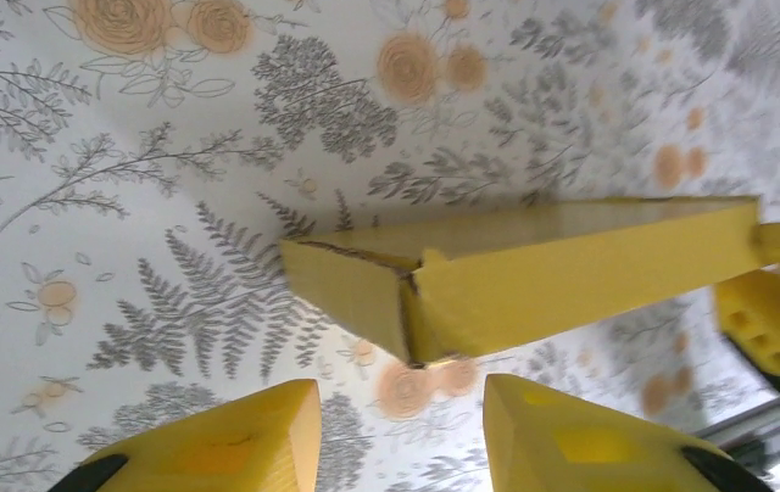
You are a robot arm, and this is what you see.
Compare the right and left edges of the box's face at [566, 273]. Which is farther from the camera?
right
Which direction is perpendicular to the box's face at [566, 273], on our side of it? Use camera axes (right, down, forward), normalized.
(0.47, -0.04, -0.88)
